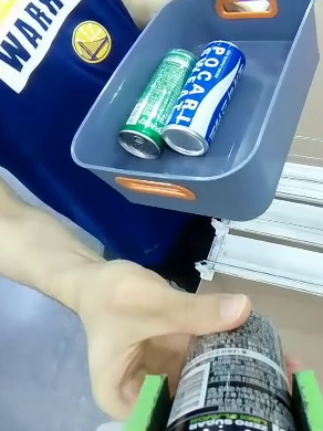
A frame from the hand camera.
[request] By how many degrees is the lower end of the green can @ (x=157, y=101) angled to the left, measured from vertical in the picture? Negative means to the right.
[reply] 25
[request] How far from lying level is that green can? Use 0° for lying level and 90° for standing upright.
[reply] 1°
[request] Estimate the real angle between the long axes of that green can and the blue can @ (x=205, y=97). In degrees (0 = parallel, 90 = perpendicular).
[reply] 2°
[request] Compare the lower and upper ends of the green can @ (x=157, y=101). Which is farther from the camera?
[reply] The upper end
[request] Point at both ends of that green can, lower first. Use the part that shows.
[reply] (x=133, y=154) and (x=183, y=49)
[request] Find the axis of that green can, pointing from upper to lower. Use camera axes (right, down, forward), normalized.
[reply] x=-0.32, y=0.90, z=-0.29
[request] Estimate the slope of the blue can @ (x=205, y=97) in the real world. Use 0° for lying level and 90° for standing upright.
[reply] 1°
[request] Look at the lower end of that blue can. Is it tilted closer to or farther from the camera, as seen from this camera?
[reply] Closer to the camera
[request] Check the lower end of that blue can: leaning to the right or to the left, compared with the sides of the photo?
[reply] To the left
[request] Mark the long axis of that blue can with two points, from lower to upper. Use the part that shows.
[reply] (x=180, y=153) and (x=231, y=42)
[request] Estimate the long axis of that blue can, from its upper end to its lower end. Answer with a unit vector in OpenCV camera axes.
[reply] x=-0.36, y=0.90, z=-0.27
